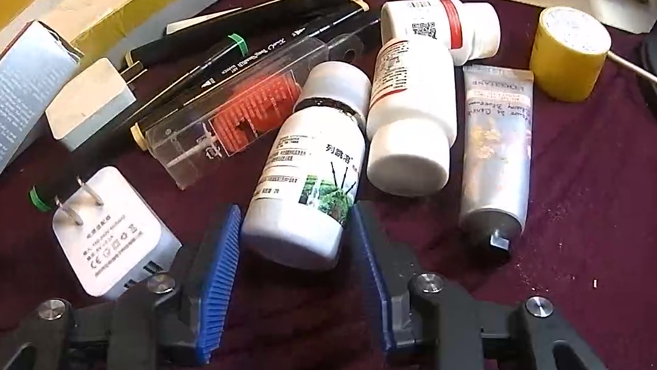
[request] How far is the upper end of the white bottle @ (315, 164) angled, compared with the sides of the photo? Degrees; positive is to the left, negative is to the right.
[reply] -16
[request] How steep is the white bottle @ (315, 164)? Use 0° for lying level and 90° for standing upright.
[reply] 4 degrees.
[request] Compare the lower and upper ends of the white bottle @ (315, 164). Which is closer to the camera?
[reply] Lower.
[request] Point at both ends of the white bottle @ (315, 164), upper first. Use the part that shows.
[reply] (343, 62) and (285, 265)
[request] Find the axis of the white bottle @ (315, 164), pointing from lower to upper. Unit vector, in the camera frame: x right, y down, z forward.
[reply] x=0.21, y=-0.84, z=0.51
